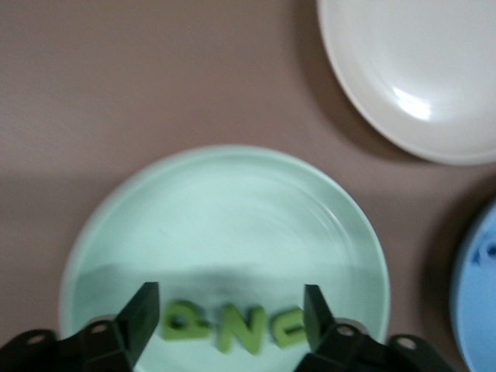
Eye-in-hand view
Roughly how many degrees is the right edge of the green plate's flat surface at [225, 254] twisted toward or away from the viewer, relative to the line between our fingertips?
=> away by 7 degrees
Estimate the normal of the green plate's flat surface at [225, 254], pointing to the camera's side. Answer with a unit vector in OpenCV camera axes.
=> (0.10, 0.07, -0.99)
